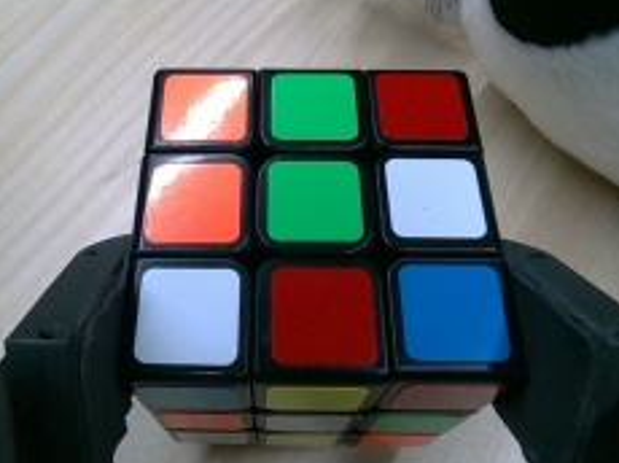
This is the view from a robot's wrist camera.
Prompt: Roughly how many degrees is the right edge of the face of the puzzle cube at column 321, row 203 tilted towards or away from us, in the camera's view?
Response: 4 degrees away from us

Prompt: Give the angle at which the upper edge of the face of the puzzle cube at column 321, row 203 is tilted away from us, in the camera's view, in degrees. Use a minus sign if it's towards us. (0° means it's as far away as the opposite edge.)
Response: 30

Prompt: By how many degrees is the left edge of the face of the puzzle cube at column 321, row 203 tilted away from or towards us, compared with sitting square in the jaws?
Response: 2 degrees away from us

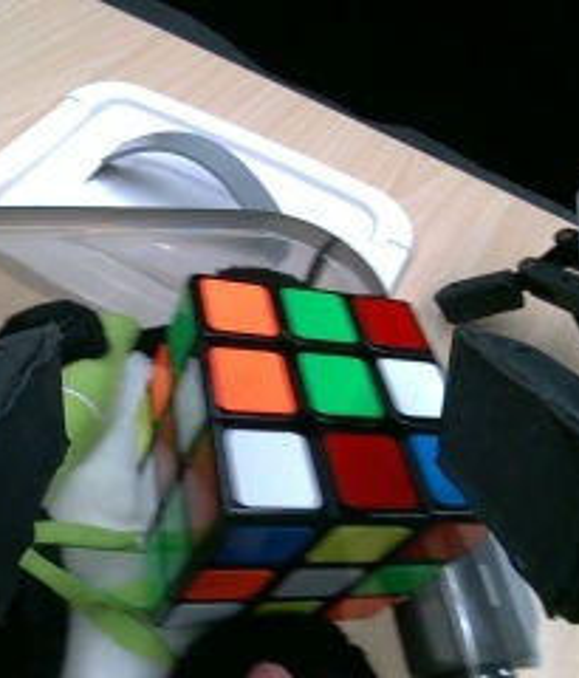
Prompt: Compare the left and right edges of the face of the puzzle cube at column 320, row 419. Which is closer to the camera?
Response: The left edge

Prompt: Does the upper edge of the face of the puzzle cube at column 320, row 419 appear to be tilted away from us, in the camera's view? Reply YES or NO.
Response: YES

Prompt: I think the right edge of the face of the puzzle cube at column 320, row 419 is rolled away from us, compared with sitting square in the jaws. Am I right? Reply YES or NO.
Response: YES

